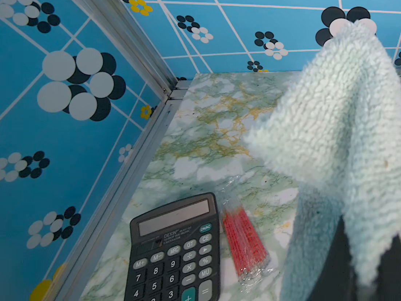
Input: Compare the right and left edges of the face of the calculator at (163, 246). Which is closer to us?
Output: right
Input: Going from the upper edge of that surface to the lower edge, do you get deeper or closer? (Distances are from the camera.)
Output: closer
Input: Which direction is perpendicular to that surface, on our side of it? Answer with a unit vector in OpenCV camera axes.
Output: x=-0.39, y=-0.37, z=-0.85
